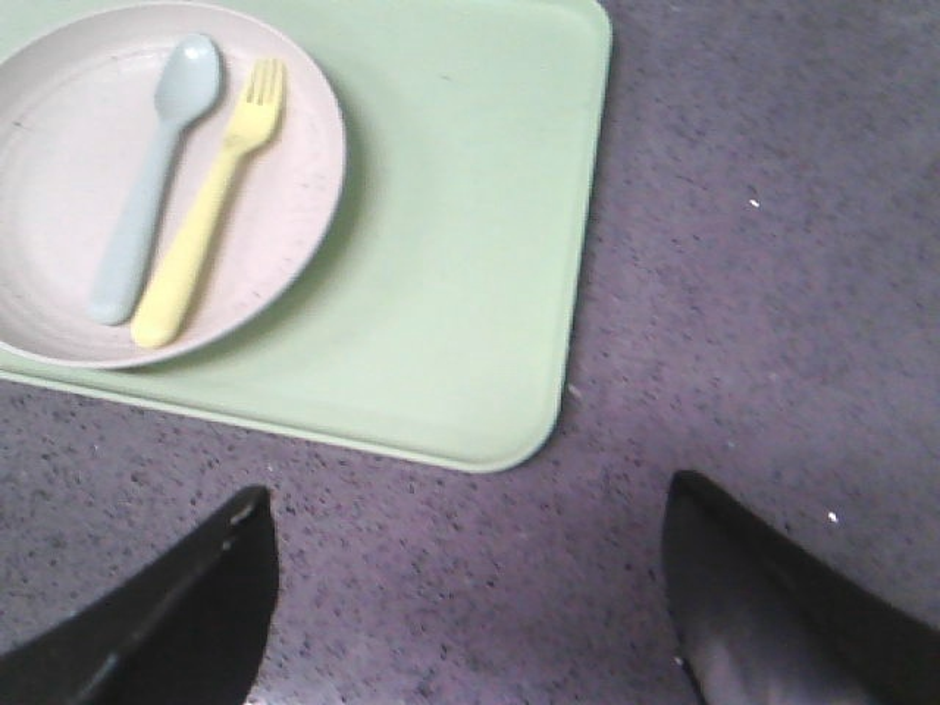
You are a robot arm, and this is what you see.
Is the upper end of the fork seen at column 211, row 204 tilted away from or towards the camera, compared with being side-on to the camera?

Away.

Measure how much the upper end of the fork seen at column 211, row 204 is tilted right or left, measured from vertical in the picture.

26 deg right.

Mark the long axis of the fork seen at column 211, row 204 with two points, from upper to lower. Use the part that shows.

column 280, row 61 and column 142, row 346

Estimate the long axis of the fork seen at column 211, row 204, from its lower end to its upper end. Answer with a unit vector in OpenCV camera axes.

[0.23, -0.88, 0.41]

